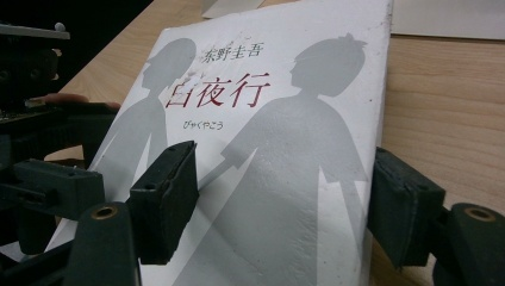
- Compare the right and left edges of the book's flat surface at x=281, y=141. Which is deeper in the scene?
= the left edge
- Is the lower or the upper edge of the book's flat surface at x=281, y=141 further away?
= the upper edge
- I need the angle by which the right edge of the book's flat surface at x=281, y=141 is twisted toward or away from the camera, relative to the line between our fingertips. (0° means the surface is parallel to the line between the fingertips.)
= 26 deg toward the camera
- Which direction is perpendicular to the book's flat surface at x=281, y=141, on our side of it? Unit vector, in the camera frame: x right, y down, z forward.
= [-0.42, -0.46, -0.78]
